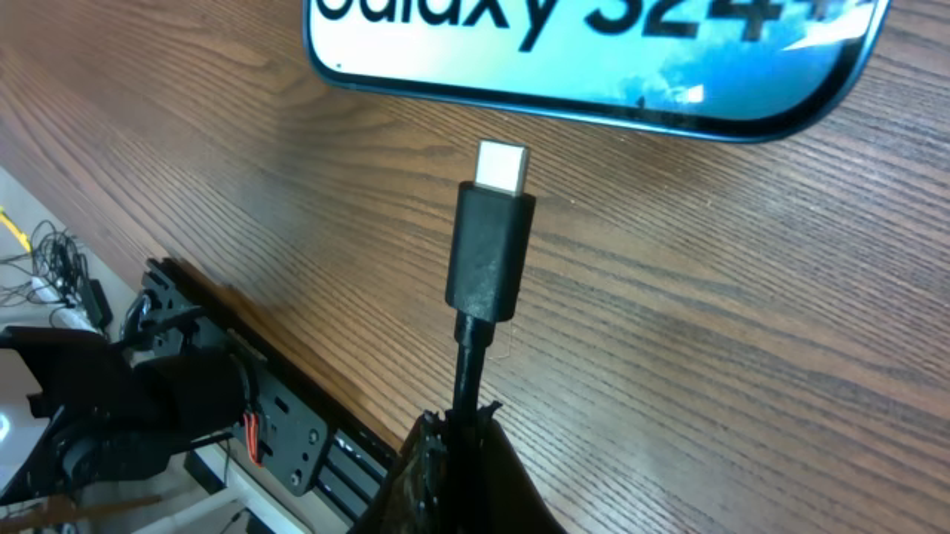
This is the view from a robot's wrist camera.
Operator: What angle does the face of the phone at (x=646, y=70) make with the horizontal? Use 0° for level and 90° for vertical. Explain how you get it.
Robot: Normal (right, down, forward): (-0.50, 0.18, -0.85)
Up: (-0.46, 0.07, -0.88)
Result: 7°
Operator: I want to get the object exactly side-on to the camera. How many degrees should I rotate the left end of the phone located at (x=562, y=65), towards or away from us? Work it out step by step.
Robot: Ends: left (x=305, y=43); right (x=858, y=92)
Axis, right to left (right, down, forward): (-0.86, -0.27, 0.43)
Result: turn it 27° towards us
